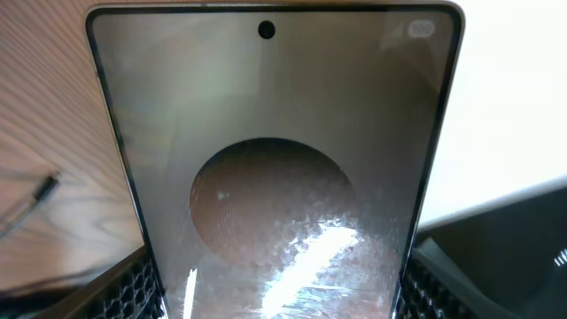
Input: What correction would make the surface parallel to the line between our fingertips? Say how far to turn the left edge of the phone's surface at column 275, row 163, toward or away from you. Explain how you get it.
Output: Normal (right, down, forward): (-0.04, 0.39, -0.92)
Line between the fingertips: (1.00, 0.01, -0.01)
Result: turn it toward me by 2 degrees
